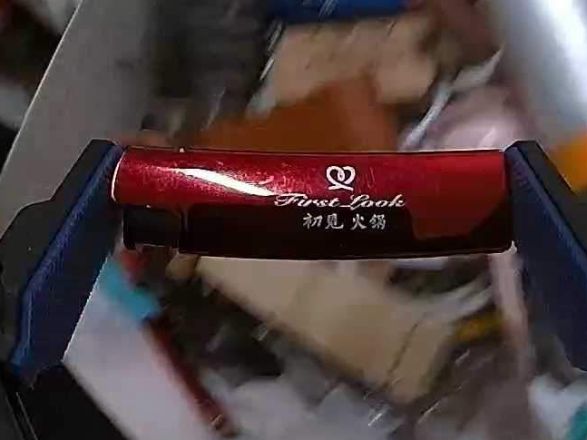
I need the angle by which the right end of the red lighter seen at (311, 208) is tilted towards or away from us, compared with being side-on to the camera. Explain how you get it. Ends: right (513, 203); left (109, 195)
Axis, left to right (right, down, forward): x=1.00, y=0.02, z=0.06
Result: 6 degrees away from us
